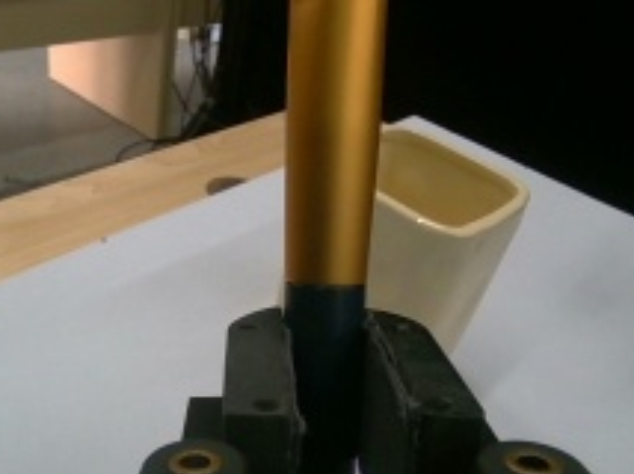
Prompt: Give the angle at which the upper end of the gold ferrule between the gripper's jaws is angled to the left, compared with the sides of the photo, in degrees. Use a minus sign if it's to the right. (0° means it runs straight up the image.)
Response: -3

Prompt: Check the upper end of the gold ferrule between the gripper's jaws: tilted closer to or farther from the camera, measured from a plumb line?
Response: farther

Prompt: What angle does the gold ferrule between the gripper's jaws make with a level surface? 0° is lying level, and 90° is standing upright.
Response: 67°

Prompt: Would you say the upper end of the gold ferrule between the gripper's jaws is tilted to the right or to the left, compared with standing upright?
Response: left

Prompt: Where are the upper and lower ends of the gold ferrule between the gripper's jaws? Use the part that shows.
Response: (341, 0) and (329, 285)

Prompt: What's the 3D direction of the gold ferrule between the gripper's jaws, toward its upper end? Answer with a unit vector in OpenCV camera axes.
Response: (0.03, -0.98, -0.19)

